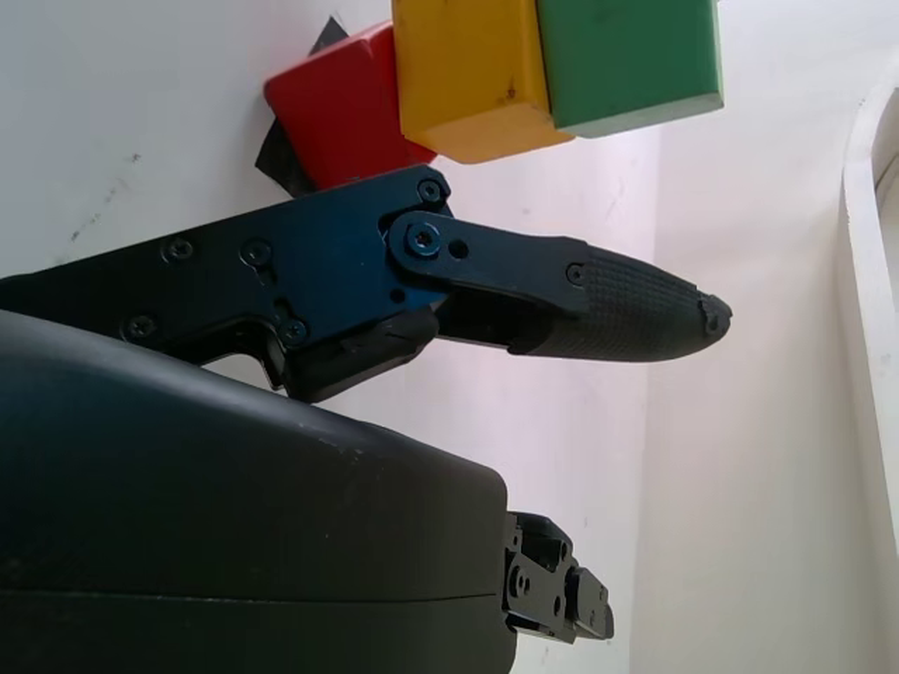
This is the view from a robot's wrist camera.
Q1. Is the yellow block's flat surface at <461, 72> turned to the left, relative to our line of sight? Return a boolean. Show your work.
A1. Normal (right, down, forward): (-0.46, 0.05, -0.89)
Result: true

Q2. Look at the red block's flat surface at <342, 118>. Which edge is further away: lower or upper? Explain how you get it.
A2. Normal (right, down, forward): (-0.38, 0.62, -0.69)
Result: lower

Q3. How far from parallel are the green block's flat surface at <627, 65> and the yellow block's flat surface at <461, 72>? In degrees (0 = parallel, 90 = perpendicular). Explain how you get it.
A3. Normal (right, down, forward): (-0.38, 0.19, -0.91)
Other normal: (-0.46, 0.05, -0.89)
Result: 10°

